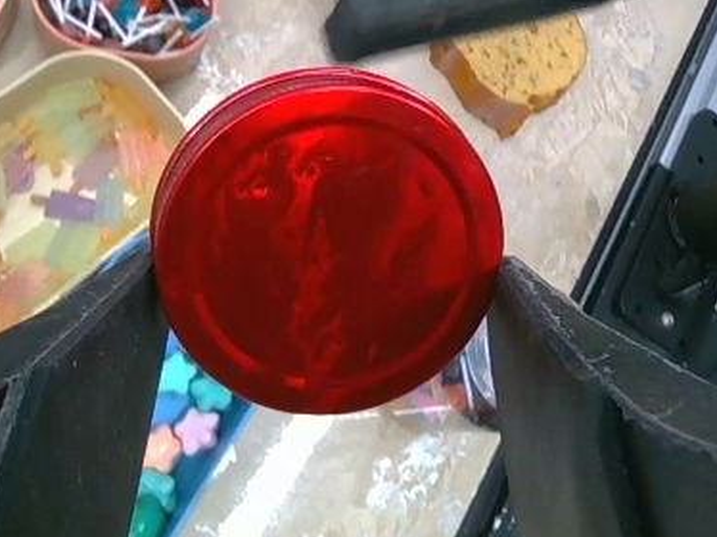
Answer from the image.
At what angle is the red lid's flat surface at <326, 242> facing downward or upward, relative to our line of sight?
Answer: downward by 20°
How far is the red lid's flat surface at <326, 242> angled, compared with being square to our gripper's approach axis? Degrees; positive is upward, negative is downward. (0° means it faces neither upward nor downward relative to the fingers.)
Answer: 36
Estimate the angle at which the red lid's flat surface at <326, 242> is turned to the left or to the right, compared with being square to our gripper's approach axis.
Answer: to the right by 9°
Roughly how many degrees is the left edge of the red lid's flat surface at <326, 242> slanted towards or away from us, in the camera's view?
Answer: towards us by 6°
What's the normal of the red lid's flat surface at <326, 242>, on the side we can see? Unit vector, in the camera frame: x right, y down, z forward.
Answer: x=0.14, y=0.37, z=-0.92
